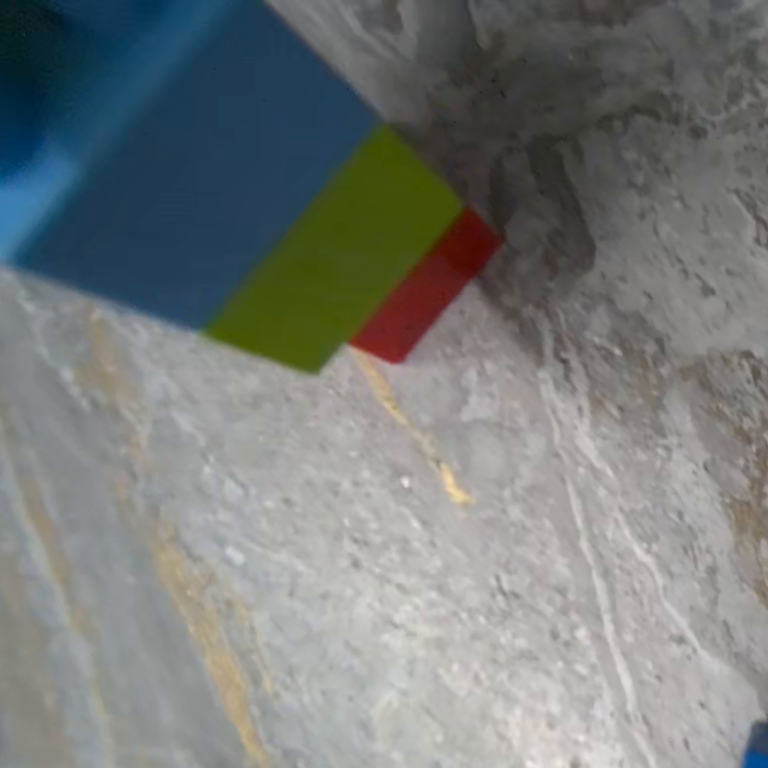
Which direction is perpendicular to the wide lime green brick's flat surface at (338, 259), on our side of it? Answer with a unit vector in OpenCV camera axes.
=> (0.60, 0.61, -0.52)
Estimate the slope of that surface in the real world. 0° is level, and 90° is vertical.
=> 88°
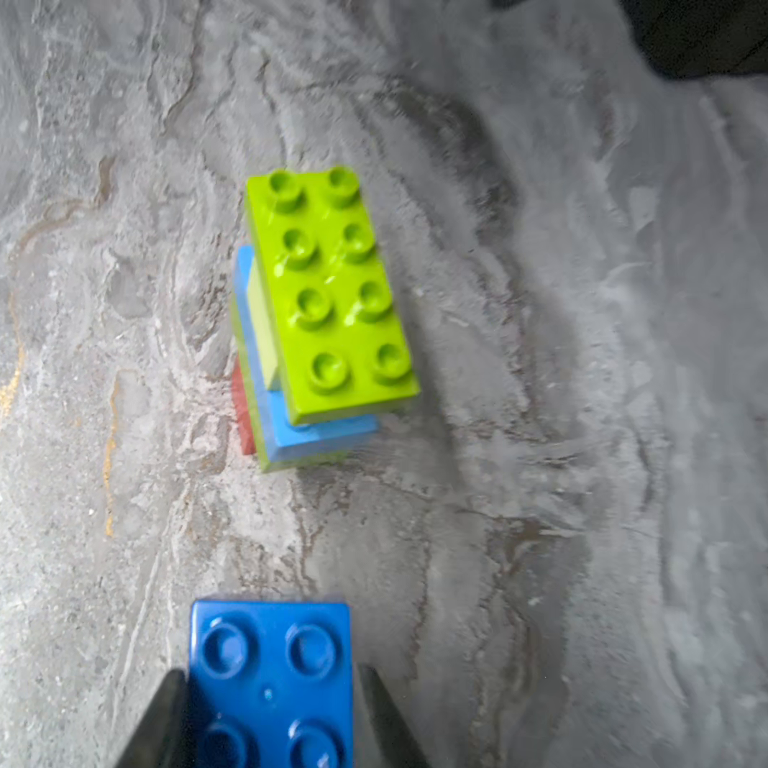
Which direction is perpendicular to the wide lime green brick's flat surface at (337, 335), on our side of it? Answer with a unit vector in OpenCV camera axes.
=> (0.30, -0.32, -0.90)
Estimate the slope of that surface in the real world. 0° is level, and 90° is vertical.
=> 5°
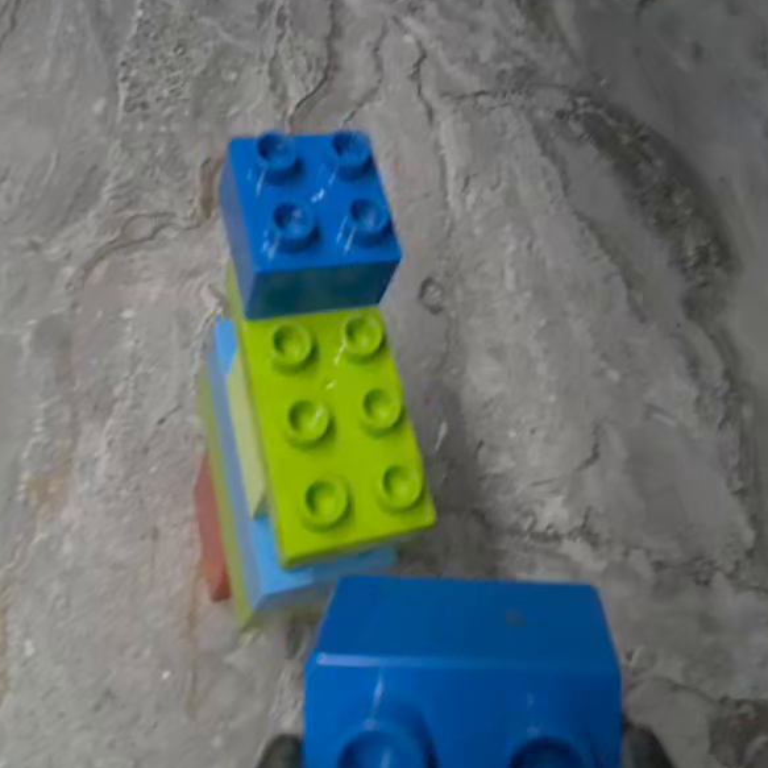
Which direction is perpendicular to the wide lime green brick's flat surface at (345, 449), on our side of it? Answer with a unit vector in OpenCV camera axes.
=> (0.24, -0.38, -0.90)
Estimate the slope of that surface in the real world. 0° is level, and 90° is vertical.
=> 3°
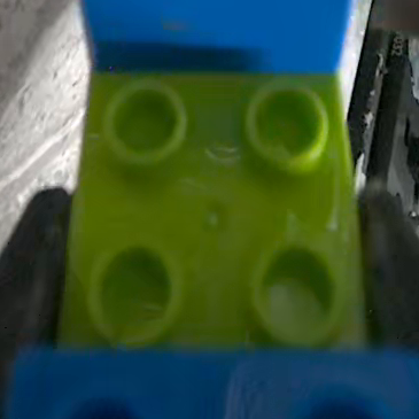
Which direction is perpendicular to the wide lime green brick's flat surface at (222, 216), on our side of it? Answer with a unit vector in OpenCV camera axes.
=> (0.01, -0.40, -0.92)
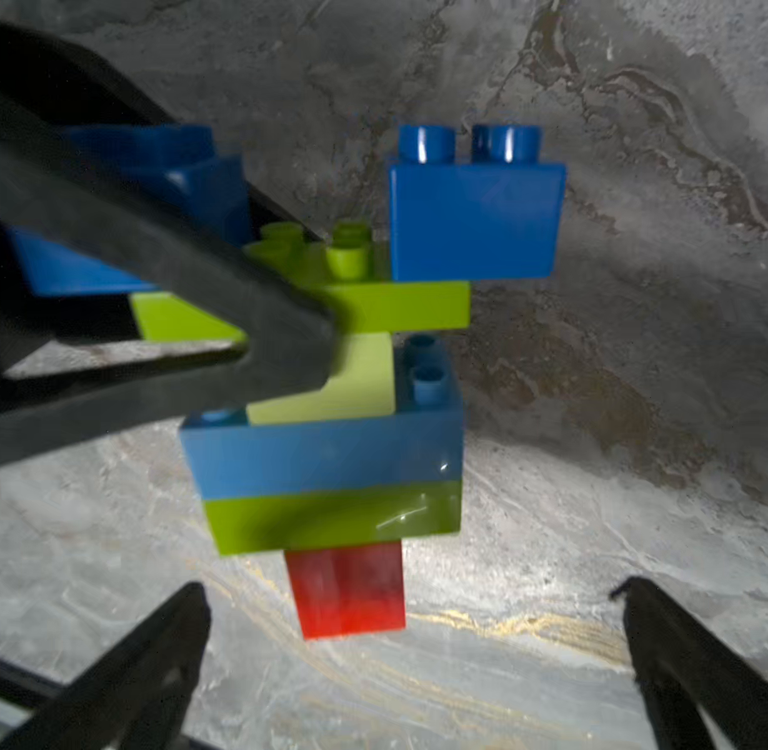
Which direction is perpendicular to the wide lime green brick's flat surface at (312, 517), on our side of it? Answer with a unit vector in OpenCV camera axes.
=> (0.06, 0.46, -0.88)
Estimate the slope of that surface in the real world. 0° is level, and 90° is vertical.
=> 31°
